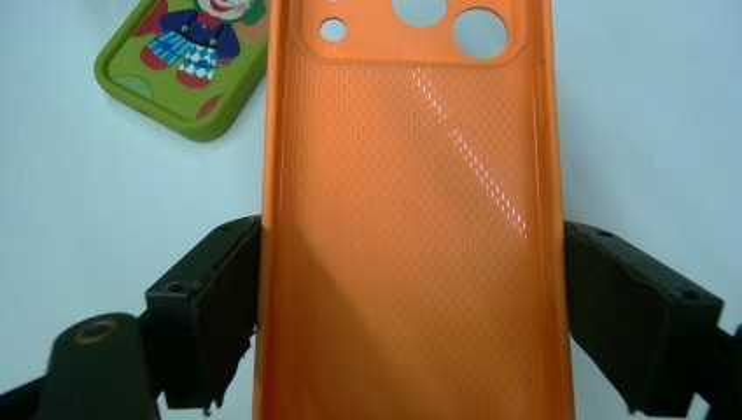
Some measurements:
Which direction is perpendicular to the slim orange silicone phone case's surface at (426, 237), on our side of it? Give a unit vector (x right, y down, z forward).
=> [0.01, -0.17, -0.98]
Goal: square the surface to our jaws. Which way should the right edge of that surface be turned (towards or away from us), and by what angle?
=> 0°.
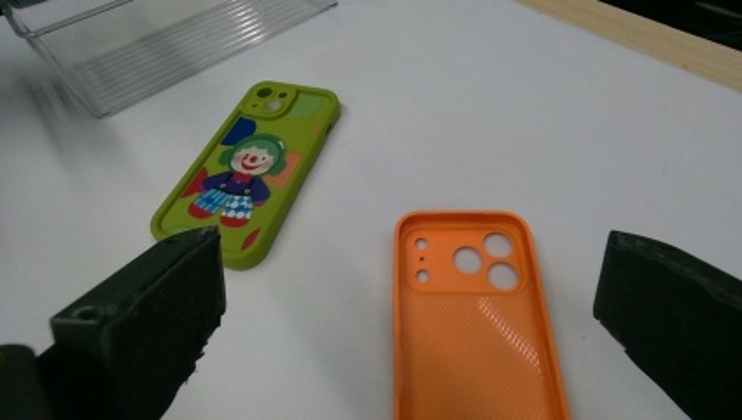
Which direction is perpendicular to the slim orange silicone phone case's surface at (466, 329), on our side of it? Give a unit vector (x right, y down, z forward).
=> [-0.09, -0.57, -0.81]
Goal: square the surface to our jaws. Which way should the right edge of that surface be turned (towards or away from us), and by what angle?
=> Turn it 6° away from us.
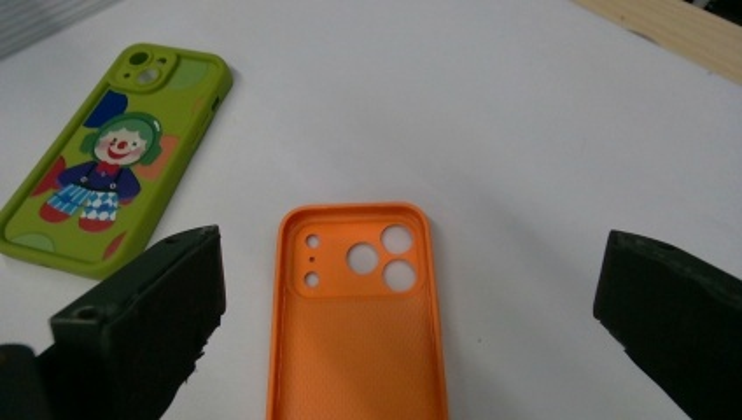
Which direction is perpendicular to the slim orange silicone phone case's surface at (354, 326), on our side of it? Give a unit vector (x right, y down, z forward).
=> [-0.05, -0.44, -0.89]
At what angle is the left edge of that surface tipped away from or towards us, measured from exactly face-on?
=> 5° away.
